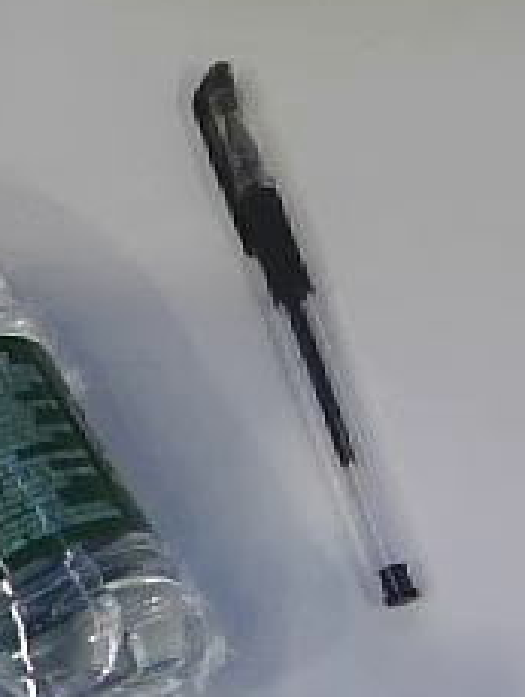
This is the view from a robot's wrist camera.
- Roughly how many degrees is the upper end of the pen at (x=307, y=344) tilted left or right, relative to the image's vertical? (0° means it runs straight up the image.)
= left by 20°
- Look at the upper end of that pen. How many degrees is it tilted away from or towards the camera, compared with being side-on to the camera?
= away by 20°
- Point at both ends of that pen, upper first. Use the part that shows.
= (x=206, y=68) and (x=403, y=604)
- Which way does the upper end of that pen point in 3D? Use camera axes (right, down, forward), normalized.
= x=-0.33, y=-0.88, z=0.34
